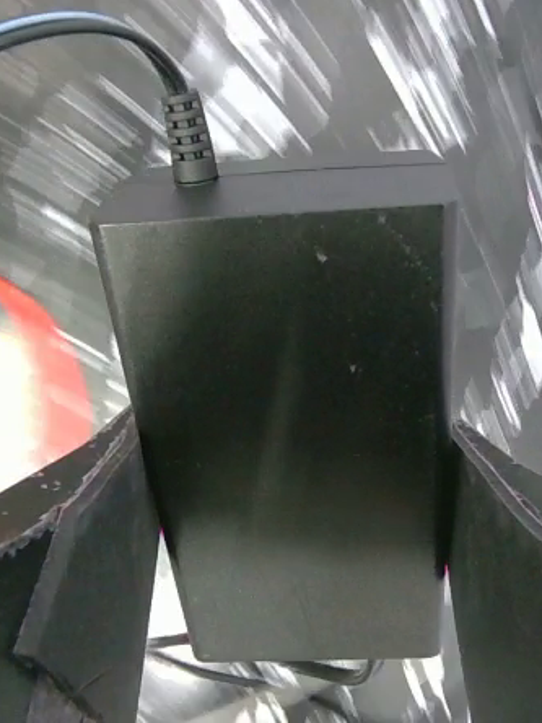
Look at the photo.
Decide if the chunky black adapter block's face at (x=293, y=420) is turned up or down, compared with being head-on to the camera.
Down
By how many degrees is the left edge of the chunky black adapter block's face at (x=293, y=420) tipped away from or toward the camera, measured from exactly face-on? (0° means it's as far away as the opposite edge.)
4 degrees away
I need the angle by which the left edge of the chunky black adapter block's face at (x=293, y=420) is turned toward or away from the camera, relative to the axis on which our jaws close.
2 degrees away
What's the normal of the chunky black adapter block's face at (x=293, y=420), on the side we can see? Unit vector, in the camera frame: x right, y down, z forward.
(-0.09, 0.51, -0.86)
